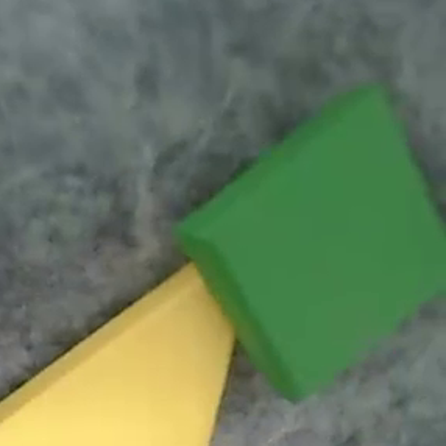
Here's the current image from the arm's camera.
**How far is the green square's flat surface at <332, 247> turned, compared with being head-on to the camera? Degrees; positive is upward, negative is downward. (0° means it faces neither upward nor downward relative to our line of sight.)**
-14

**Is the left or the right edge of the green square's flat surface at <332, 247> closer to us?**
left

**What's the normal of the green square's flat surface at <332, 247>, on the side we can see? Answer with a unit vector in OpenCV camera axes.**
[0.29, 0.19, -0.94]

